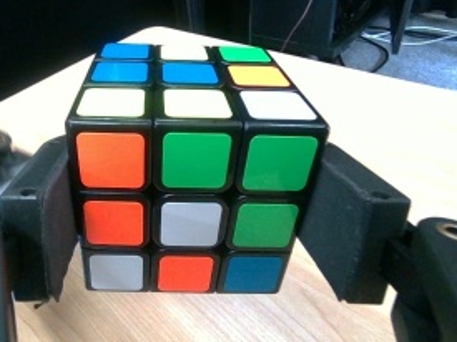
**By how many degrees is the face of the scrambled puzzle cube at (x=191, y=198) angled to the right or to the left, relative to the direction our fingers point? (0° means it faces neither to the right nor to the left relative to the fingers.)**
left by 1 degree

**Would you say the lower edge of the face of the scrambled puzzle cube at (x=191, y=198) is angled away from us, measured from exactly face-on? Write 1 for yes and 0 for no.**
1

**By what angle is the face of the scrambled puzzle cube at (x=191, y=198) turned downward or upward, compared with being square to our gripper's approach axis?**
down by 11 degrees

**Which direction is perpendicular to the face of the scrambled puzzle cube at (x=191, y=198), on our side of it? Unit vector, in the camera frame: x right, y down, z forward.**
x=0.18, y=0.53, z=-0.83

